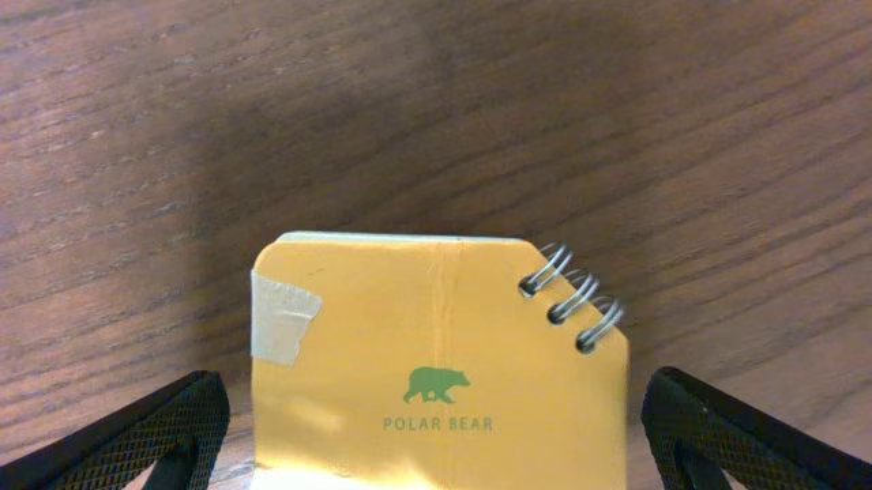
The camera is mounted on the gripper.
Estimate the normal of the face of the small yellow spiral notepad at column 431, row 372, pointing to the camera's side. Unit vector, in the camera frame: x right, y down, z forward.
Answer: x=0.01, y=-0.04, z=-1.00
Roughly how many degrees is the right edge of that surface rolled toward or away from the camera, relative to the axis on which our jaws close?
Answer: 0 degrees.
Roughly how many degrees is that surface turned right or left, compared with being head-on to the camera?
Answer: 0 degrees.
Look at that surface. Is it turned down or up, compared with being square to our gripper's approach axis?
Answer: Up.
